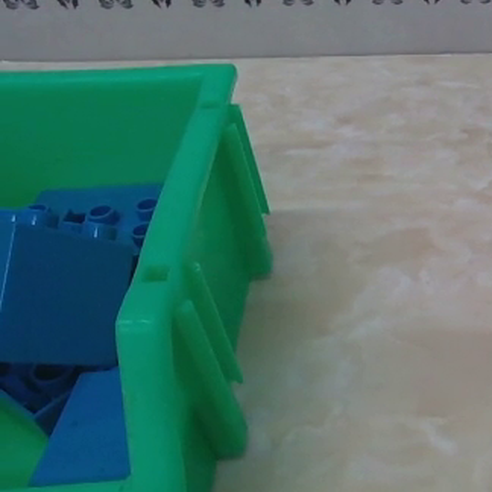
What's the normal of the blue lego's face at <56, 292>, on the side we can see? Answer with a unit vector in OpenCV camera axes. x=0.57, y=-0.08, z=-0.82
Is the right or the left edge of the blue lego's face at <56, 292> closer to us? The left edge
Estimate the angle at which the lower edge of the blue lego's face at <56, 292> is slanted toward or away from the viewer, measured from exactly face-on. Toward the viewer by 2°
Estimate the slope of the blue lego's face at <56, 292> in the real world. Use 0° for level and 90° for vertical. 66°
